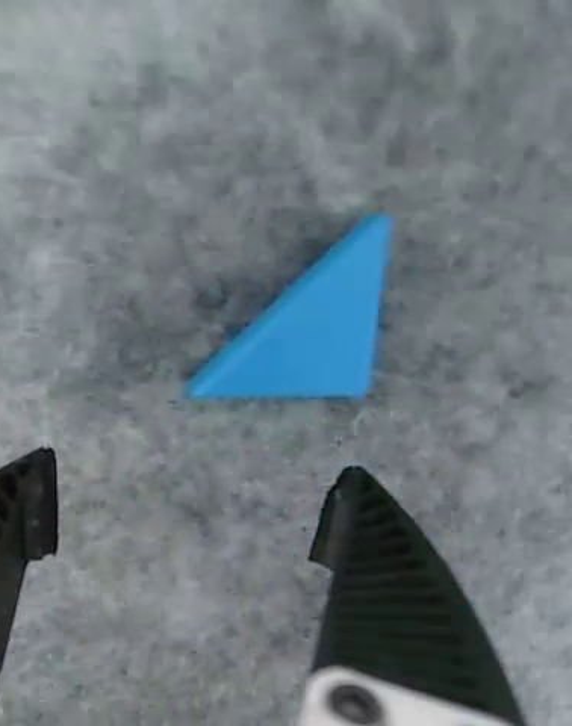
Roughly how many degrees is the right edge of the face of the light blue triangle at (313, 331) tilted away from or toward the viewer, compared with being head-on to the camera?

away by 20°

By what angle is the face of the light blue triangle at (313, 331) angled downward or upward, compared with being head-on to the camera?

down by 17°

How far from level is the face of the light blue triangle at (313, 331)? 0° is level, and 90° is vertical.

1°

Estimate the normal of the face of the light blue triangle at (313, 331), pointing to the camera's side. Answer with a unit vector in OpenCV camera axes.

(0.29, 0.32, -0.90)

